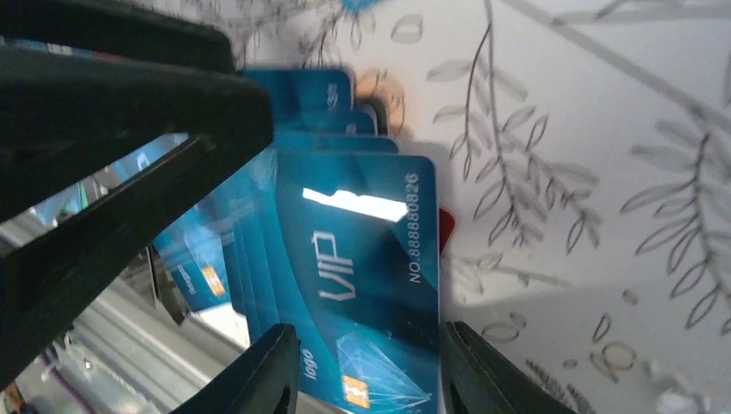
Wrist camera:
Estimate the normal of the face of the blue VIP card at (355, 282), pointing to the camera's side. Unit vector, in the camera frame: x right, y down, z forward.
(-0.48, 0.32, -0.82)
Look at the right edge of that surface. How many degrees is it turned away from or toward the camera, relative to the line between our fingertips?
27° toward
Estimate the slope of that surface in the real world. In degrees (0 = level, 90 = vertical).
3°
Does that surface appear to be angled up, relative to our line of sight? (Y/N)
N
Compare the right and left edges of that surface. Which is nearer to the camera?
right
